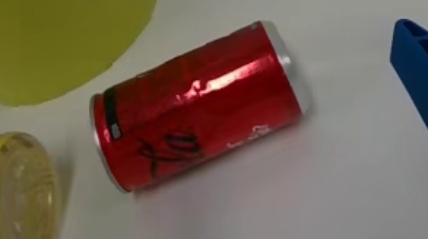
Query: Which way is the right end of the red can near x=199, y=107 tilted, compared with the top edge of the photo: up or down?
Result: Up.
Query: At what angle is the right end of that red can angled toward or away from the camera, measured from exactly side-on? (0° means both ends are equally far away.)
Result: Toward the camera by 6 degrees.
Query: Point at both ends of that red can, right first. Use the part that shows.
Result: x=294, y=62 and x=100, y=154
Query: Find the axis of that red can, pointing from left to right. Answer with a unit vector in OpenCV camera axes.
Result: [0.91, -0.41, -0.09]
